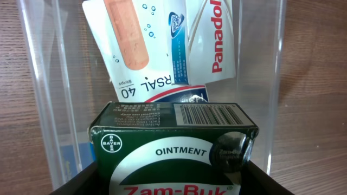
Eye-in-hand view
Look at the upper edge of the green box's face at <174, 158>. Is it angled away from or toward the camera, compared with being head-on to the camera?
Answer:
Toward the camera.
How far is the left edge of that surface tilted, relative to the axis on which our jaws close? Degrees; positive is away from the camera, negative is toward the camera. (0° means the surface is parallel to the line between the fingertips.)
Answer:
-3
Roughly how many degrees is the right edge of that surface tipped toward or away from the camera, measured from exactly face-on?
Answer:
4° away from the camera.
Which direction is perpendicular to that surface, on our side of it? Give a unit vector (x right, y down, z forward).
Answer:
[0.05, 0.34, -0.94]
